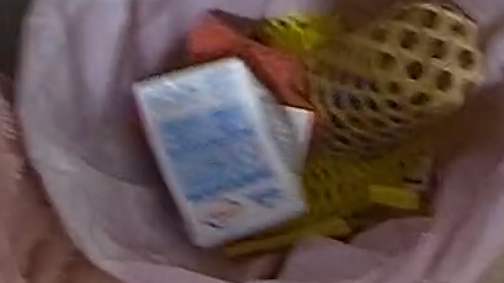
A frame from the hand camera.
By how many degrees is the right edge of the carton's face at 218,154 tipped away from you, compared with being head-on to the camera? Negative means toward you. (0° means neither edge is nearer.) -6
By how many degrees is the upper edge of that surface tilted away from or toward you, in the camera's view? toward me by 6 degrees
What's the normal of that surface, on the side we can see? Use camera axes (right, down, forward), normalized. (-0.06, 0.08, -1.00)
